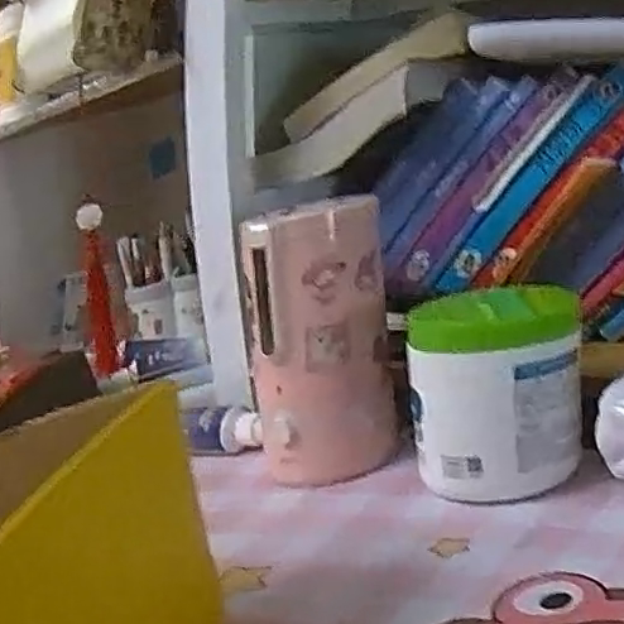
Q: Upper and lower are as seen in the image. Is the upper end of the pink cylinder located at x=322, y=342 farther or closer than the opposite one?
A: Closer.
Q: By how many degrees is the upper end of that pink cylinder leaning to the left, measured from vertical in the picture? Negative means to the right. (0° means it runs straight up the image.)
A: 4
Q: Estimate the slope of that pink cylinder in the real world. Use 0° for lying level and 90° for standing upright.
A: 88 degrees.
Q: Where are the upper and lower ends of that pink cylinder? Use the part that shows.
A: x=315, y=201 and x=337, y=483
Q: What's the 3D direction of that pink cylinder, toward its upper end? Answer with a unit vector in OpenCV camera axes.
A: x=-0.13, y=-0.98, z=-0.16
